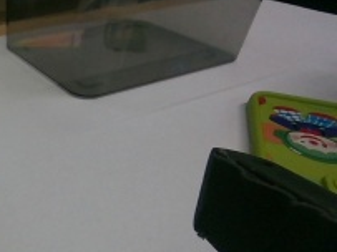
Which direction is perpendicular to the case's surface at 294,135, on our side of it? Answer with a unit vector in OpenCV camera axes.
[0.25, -0.83, -0.49]
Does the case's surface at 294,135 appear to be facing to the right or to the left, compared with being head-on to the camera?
right
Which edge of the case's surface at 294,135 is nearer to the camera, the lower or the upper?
lower
